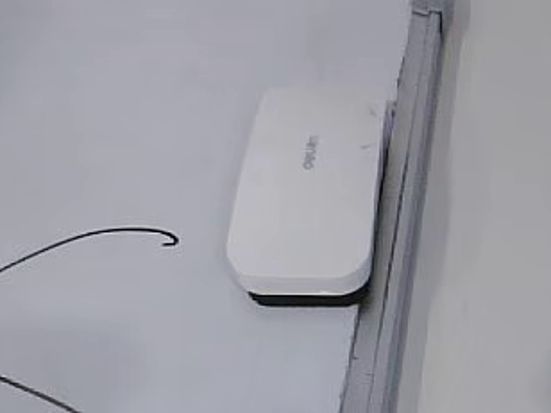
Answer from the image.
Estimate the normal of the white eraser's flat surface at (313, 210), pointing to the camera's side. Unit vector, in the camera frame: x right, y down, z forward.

x=-0.17, y=-0.69, z=-0.70

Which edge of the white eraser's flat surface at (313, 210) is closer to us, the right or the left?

Right

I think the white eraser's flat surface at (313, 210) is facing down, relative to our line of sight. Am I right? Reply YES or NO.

NO

